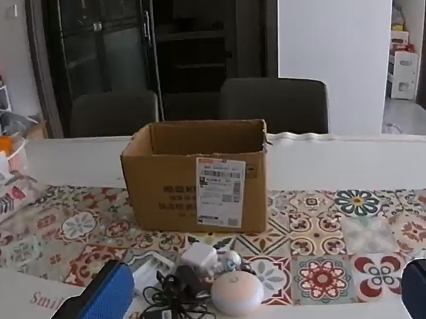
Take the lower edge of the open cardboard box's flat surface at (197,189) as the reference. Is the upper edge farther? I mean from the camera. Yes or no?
no

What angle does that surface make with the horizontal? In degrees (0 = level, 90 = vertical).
88 deg

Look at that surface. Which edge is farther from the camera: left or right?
the left edge

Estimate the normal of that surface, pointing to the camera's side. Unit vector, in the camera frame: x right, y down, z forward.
[-0.15, 0.48, -0.86]

